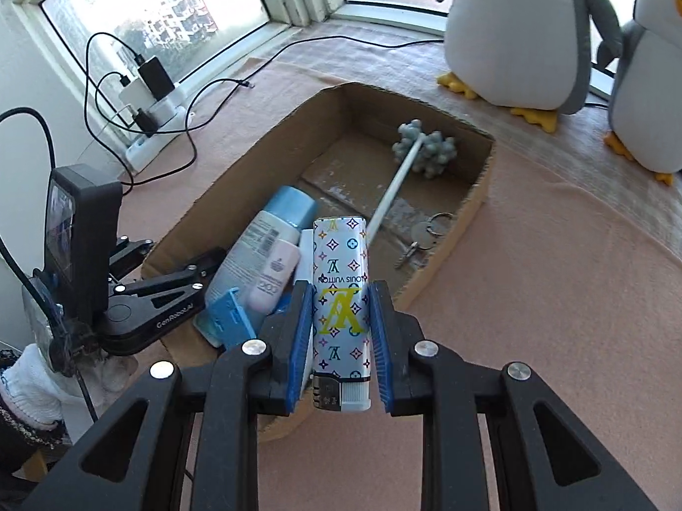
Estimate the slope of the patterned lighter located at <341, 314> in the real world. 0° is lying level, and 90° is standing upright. 11°.
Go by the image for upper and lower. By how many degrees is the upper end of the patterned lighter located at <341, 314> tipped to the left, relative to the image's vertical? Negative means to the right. -1
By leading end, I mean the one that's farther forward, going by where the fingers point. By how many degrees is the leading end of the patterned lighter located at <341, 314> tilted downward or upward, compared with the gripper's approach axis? Upward by 53°.
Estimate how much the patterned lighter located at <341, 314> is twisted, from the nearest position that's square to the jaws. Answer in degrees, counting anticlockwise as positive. -1
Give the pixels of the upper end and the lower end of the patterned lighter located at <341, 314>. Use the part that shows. <342, 216> and <339, 411>
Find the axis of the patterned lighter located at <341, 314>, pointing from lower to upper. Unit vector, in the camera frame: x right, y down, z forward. (0.01, -0.97, 0.23)
